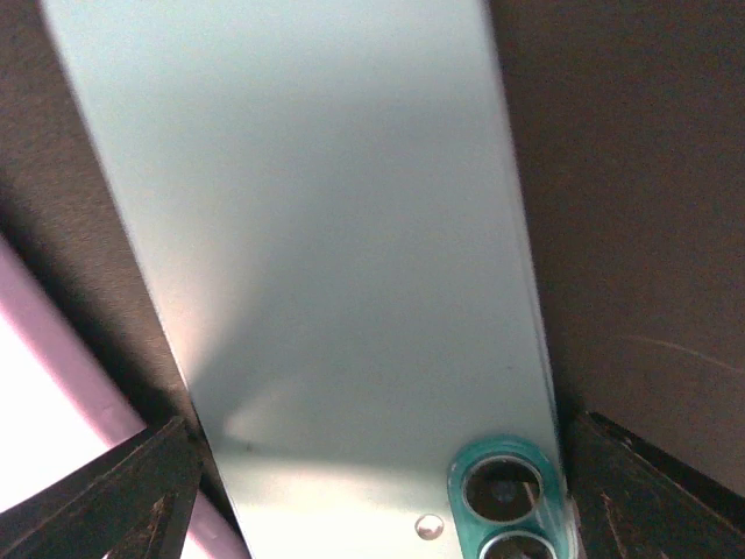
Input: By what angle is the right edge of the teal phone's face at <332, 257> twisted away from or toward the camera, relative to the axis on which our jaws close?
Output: toward the camera by 1 degree
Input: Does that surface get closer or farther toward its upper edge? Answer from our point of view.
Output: closer
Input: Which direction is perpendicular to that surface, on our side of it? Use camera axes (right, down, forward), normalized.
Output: x=-0.04, y=0.24, z=-0.97
